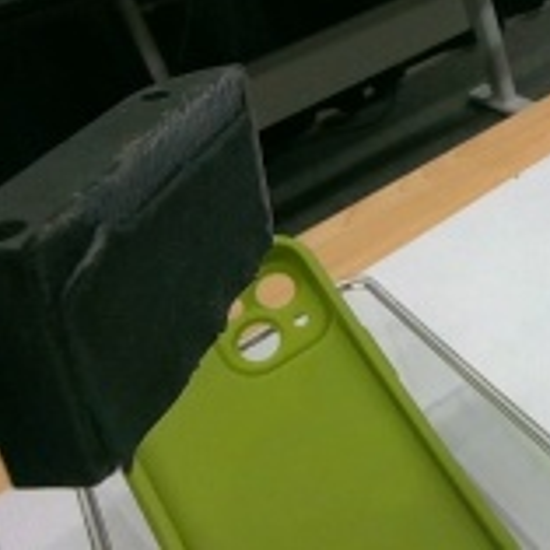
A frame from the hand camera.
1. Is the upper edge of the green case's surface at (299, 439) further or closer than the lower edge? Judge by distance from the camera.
Further
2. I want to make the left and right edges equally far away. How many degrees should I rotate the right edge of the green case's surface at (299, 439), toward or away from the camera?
Turn it 8 degrees away from the camera
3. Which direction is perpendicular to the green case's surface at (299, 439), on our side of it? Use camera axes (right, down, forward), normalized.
x=-0.16, y=-0.40, z=-0.90
